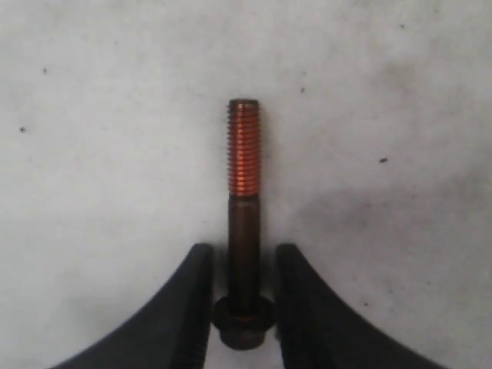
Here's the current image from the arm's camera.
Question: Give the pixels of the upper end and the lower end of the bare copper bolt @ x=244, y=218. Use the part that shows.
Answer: x=244, y=99 and x=243, y=349

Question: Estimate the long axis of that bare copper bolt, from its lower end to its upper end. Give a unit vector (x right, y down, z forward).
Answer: x=0.01, y=-0.97, z=-0.24

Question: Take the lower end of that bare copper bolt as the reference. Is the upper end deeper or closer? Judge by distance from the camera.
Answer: Closer

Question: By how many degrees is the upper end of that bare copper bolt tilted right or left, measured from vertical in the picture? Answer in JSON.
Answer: {"direction": "none", "degrees": 0}

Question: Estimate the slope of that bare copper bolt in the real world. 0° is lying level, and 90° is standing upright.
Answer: 6 deg

